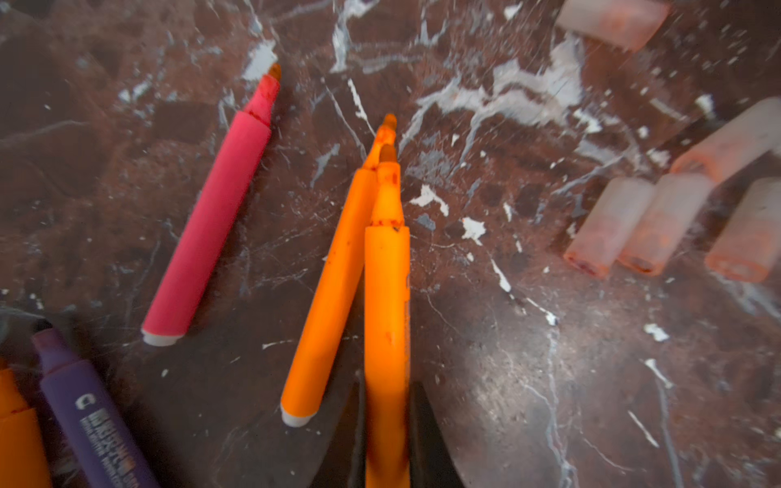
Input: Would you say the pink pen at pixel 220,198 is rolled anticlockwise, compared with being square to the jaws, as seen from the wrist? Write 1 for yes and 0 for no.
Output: 0
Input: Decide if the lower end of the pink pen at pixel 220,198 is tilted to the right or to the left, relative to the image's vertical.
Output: left
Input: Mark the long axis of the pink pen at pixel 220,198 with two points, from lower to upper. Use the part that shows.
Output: 157,346 and 278,64
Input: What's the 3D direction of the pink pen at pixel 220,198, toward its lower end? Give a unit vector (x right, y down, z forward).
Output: x=-0.39, y=0.92, z=-0.04
